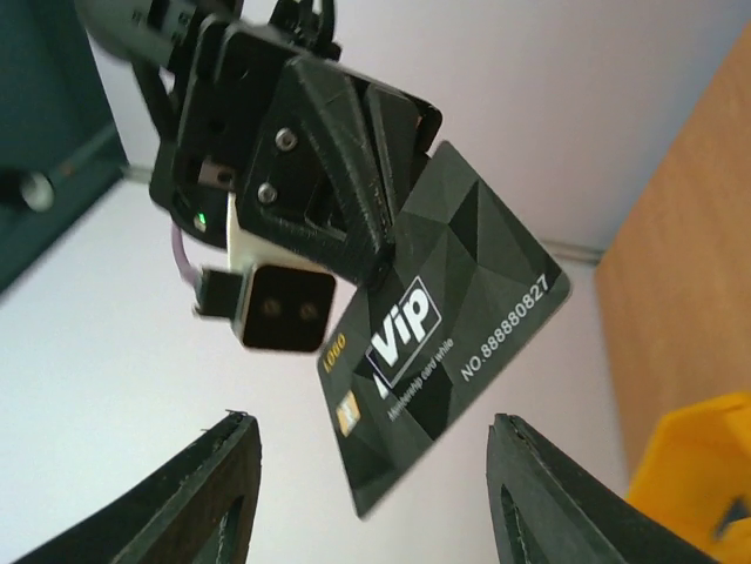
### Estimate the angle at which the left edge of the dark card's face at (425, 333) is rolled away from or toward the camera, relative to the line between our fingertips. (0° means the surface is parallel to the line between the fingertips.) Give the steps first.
Normal (right, down, forward): x=-0.80, y=-0.11, z=-0.59
Line between the fingertips: x=1.00, y=0.01, z=-0.01
Result: Away by 53 degrees

